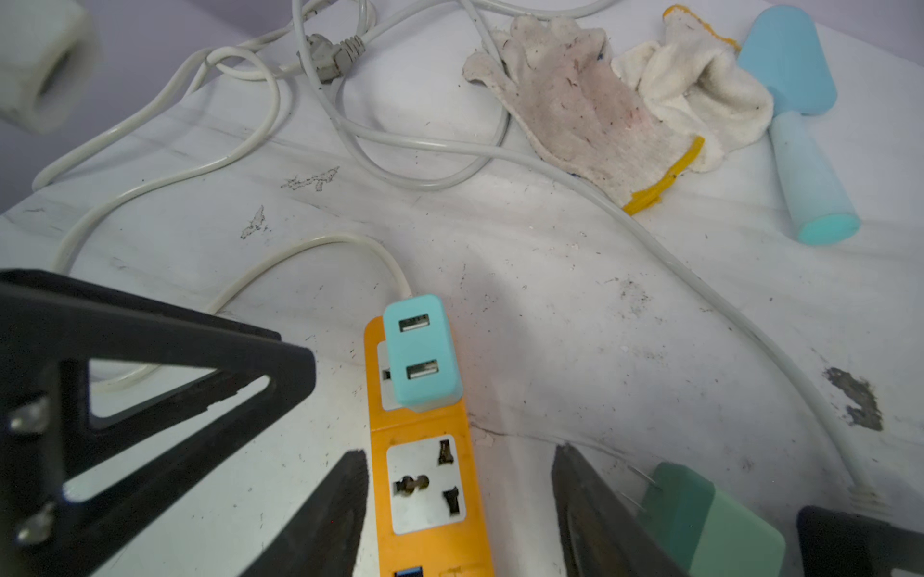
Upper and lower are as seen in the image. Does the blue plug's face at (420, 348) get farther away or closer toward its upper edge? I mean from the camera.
Farther away.
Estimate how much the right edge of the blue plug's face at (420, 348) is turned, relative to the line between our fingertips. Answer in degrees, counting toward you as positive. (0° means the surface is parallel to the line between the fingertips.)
4
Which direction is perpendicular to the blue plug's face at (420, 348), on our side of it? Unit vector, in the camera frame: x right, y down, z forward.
[-0.04, -0.35, -0.93]
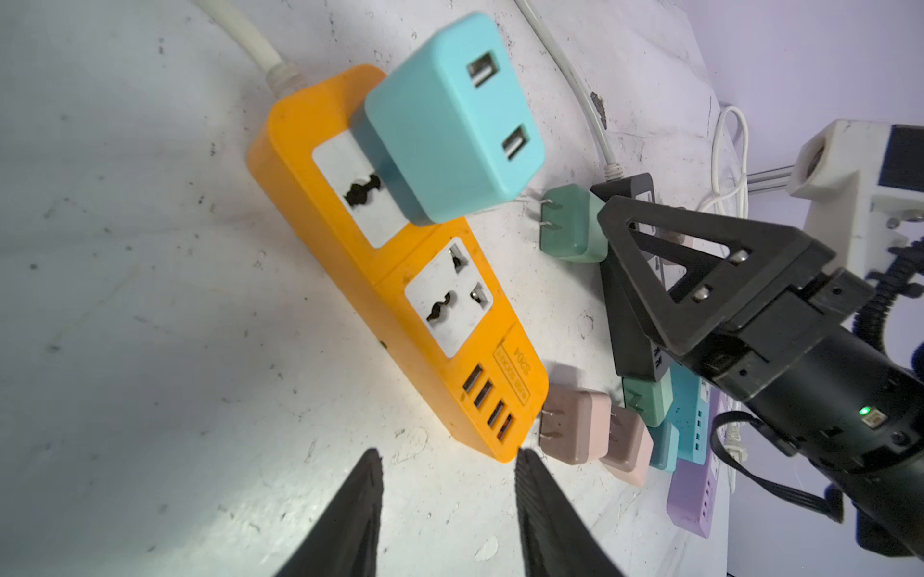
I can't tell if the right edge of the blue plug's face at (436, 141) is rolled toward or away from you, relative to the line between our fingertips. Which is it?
Toward.
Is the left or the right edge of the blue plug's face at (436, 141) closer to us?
Right.
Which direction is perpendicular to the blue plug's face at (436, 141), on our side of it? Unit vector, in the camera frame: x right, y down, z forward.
[-0.49, 0.67, -0.56]
